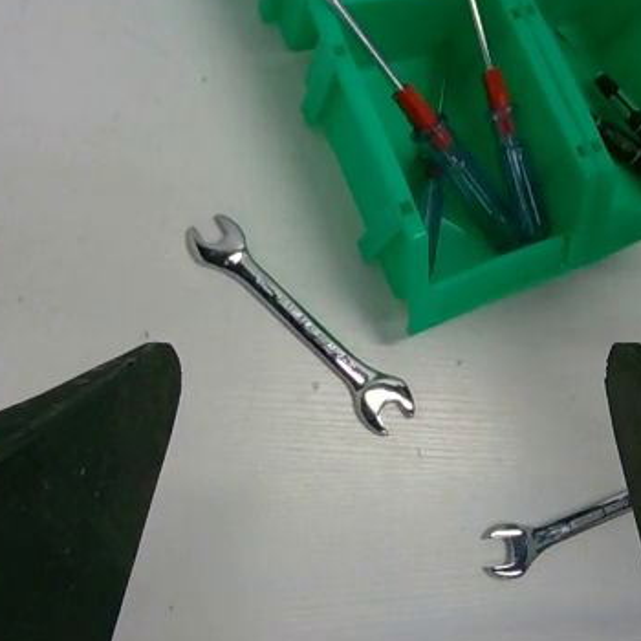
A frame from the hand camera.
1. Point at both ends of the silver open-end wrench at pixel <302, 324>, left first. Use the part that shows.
<196, 222> and <406, 424>
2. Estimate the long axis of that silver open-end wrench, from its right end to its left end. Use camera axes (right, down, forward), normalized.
(-0.72, -0.70, 0.00)
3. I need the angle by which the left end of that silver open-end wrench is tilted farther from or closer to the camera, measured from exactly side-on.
Farther by 1°
